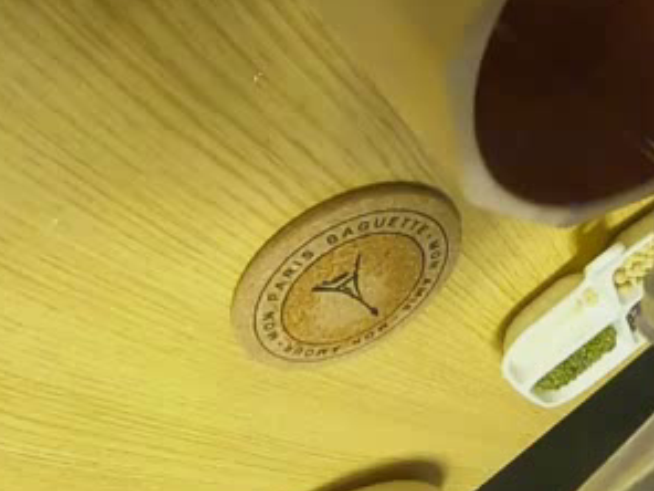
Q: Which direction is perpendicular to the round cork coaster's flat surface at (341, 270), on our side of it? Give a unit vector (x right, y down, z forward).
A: x=0.49, y=0.62, z=-0.61
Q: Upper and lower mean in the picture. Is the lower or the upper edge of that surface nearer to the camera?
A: the upper edge
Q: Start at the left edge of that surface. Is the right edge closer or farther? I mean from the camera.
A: farther
